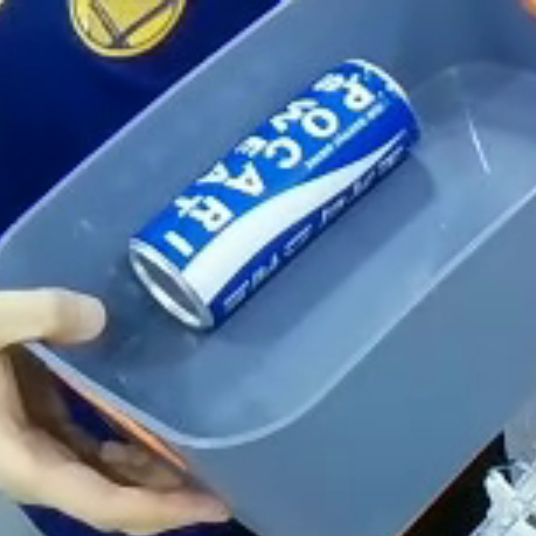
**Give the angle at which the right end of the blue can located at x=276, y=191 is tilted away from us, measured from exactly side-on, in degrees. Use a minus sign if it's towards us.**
20

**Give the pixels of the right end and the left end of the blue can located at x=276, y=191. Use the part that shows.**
x=402, y=87 and x=155, y=299

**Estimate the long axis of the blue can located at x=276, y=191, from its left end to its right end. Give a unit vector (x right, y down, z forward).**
x=0.70, y=-0.65, z=0.30

